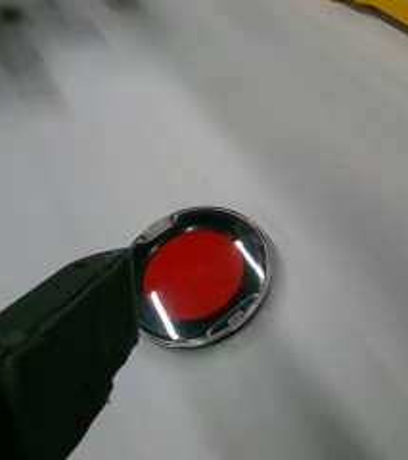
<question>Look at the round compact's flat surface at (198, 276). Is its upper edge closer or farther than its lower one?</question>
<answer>farther</answer>
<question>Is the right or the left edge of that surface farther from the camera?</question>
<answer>the left edge</answer>
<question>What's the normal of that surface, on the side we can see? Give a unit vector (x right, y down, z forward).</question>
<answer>x=-0.26, y=-0.55, z=-0.79</answer>
